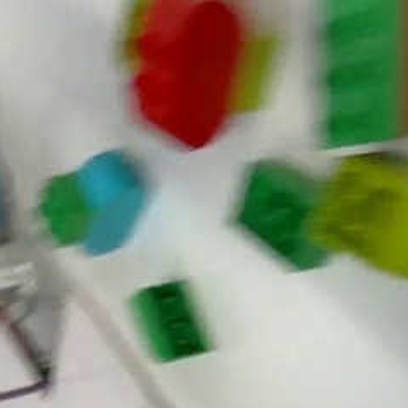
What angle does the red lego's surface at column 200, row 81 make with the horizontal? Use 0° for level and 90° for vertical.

88°.

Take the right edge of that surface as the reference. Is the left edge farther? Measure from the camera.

No.

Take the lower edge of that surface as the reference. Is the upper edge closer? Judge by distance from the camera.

Yes.

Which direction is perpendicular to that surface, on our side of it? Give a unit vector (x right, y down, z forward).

x=0.56, y=0.39, z=-0.73

